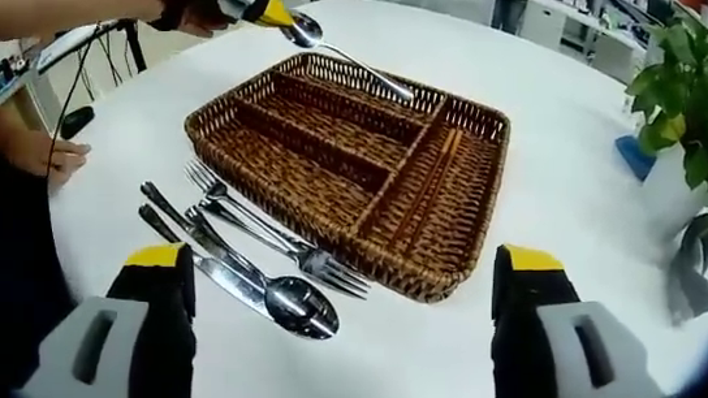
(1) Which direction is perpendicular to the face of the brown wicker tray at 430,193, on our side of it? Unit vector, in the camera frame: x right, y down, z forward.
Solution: (0.03, -0.58, -0.81)
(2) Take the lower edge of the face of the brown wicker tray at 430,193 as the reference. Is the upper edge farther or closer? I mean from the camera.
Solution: Farther.
